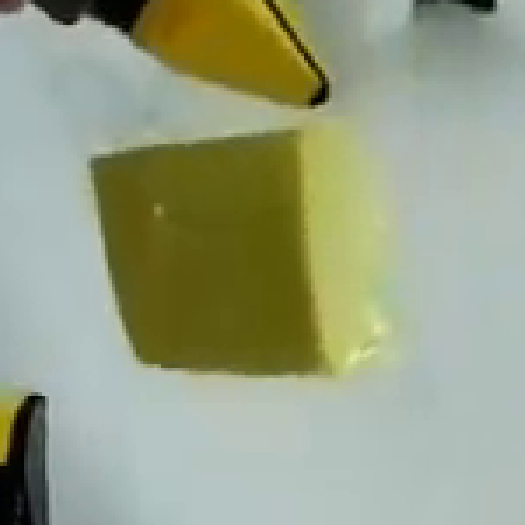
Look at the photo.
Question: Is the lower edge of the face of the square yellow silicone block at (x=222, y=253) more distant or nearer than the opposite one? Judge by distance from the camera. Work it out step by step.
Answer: Normal (right, down, forward): x=-0.53, y=0.25, z=-0.81
Result: more distant

